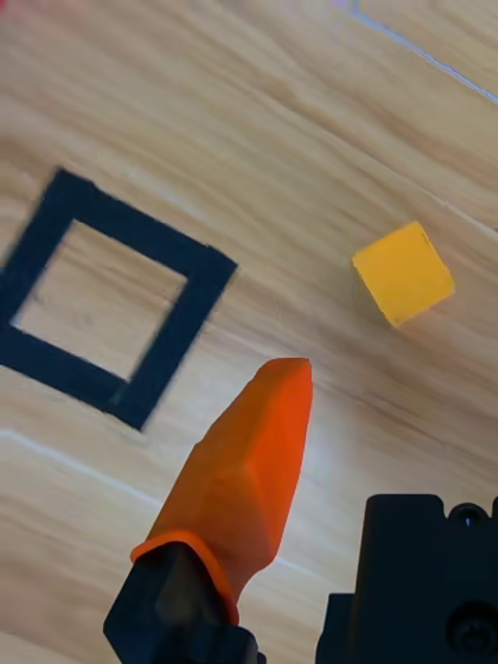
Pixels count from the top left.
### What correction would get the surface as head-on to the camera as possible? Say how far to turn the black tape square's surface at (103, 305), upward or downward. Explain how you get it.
Normal (right, down, forward): [-0.19, -0.02, -0.98]
Result: turn it down by 4 deg

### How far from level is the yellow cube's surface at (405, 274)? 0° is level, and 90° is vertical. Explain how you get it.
Normal (right, down, forward): [-0.18, -0.01, -0.98]
Up: [-0.19, -0.02, -0.98]
Result: 1 deg

